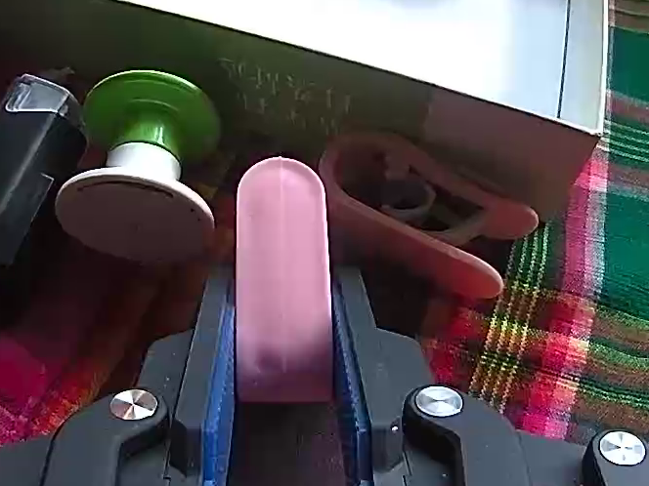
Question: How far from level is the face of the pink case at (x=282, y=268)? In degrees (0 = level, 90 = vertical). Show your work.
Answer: Normal (right, down, forward): x=0.00, y=-0.33, z=-0.94
Up: x=0.04, y=-0.48, z=-0.88
Result: 10°.

